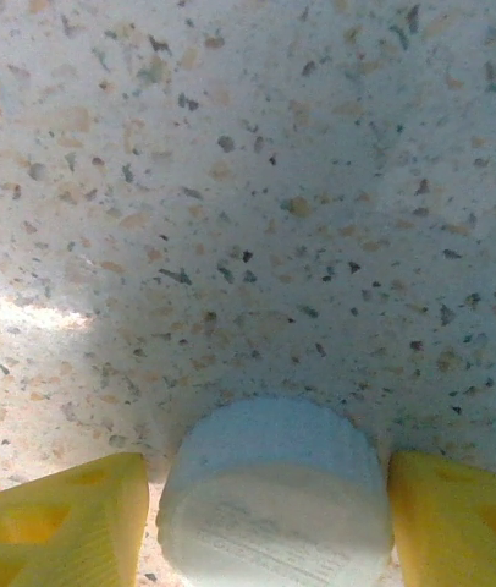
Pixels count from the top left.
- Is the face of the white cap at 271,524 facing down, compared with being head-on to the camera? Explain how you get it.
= Normal (right, down, forward): (-0.08, 0.31, -0.95)
Result: Yep
